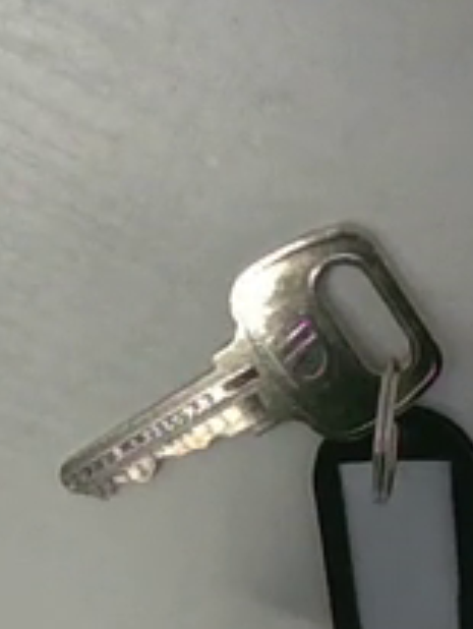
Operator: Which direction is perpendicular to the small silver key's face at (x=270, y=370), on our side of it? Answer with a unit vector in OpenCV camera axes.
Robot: (-0.20, 0.35, -0.92)
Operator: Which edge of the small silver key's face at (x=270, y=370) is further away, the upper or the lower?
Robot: Lower.
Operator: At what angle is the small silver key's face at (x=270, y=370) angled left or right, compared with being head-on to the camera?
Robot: Left by 11 deg.
